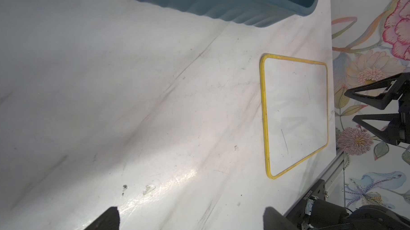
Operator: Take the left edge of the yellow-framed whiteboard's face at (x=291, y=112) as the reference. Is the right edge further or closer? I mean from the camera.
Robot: Further.
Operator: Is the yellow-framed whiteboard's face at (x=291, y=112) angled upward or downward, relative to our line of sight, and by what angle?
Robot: 3° upward.
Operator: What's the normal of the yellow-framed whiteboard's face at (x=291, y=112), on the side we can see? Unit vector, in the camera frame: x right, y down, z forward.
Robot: (0.61, -0.04, -0.79)
